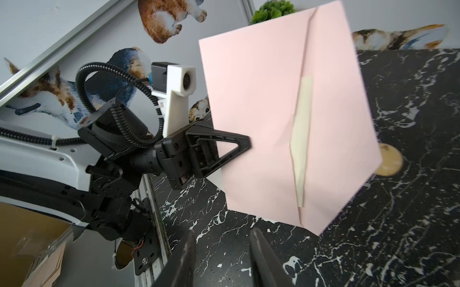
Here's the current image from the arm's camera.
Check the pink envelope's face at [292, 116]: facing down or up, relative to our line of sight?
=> down
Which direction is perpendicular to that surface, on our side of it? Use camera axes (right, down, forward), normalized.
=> x=-0.37, y=0.35, z=-0.86
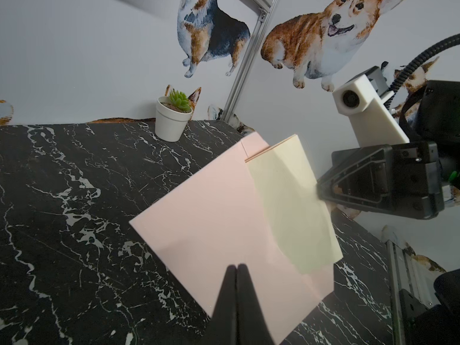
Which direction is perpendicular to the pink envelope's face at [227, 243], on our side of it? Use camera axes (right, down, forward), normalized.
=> x=0.38, y=-0.01, z=-0.92
